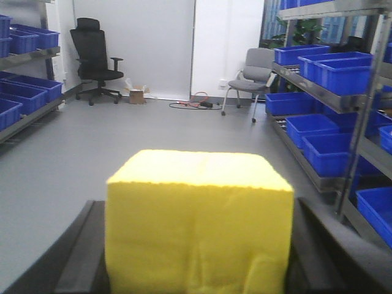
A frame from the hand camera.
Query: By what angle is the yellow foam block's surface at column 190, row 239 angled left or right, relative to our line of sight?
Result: 3 degrees left.
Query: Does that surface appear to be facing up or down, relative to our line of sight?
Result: Down.
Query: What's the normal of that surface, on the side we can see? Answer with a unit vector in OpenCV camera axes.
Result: [-0.03, 0.23, -0.97]
